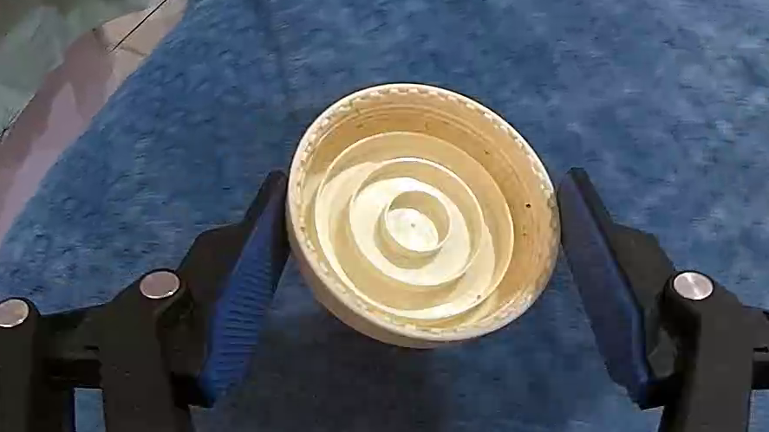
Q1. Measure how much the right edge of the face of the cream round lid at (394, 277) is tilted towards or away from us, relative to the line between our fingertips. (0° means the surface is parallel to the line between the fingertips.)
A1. 13° away

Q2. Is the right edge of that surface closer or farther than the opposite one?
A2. Farther

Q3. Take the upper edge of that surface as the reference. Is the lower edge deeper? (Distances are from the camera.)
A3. No

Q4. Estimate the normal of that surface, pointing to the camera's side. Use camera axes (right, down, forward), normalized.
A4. x=0.18, y=-0.38, z=-0.91

